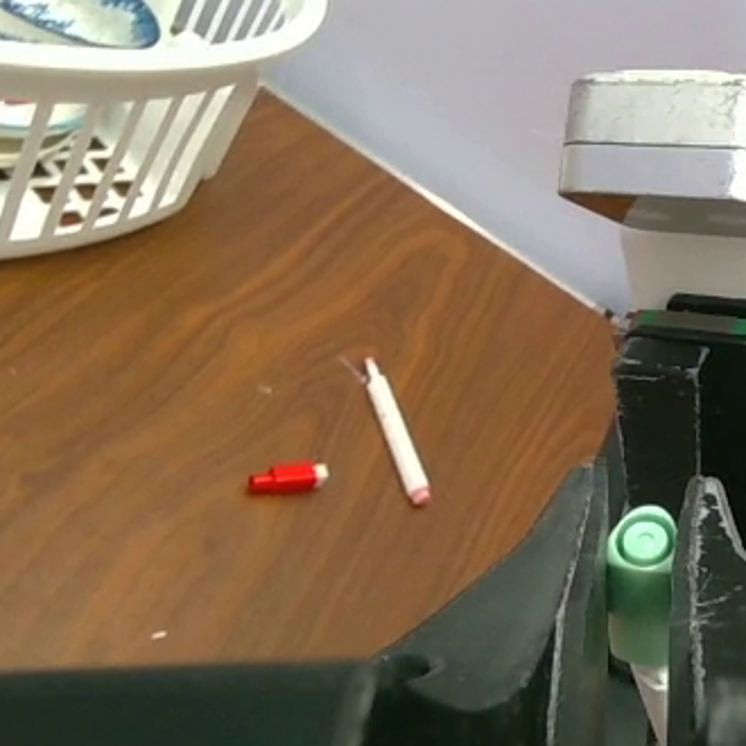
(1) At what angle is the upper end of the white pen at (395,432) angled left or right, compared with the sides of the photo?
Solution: Left by 22°.
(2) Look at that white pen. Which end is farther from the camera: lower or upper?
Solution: Upper.
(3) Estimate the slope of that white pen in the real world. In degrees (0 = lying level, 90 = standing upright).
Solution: 2°.
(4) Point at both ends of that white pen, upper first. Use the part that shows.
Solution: (366,359) and (424,505)
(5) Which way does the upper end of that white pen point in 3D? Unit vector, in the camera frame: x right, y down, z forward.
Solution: (-0.28, -0.75, 0.60)
